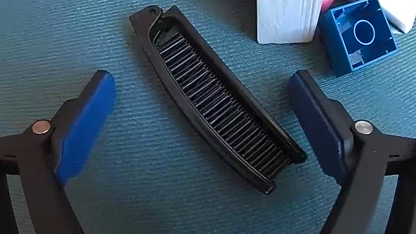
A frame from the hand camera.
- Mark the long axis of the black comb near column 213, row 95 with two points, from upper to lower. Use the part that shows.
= column 146, row 4 and column 283, row 181
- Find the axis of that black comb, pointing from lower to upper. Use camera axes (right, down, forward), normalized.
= [-0.59, -0.80, 0.10]
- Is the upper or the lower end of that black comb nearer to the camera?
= lower
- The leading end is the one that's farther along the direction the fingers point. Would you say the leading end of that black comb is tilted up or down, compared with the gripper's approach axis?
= up
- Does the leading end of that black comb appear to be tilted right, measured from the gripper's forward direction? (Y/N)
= N
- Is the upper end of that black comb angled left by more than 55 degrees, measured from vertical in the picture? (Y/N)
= N
